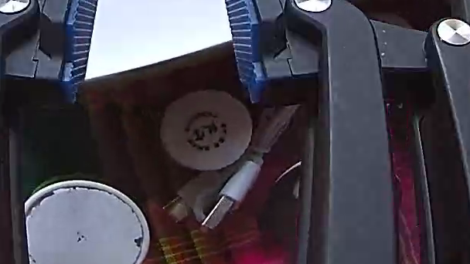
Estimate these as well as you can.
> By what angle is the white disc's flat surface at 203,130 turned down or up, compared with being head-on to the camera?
2 deg down.
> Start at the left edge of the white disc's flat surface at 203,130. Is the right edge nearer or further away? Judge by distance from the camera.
Further away.
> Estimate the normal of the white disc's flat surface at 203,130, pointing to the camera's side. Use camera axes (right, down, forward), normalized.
[0.26, 0.03, -0.97]
